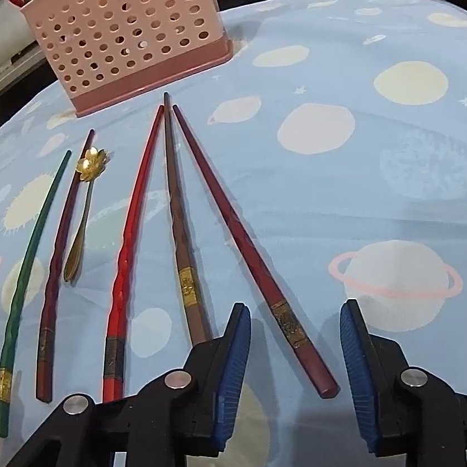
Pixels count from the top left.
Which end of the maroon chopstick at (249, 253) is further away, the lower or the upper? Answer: upper
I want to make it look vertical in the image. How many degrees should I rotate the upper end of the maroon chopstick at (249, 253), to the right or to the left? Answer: turn it right by 28°
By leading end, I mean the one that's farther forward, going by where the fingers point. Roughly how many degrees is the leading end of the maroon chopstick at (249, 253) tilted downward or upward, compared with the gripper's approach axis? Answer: up by 31°
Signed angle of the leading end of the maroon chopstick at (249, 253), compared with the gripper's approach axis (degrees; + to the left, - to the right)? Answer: 31
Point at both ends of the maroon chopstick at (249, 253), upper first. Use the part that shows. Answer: (174, 104) and (333, 398)
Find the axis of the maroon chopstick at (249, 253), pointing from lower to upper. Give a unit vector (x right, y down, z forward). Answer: x=-0.34, y=-0.65, z=0.68
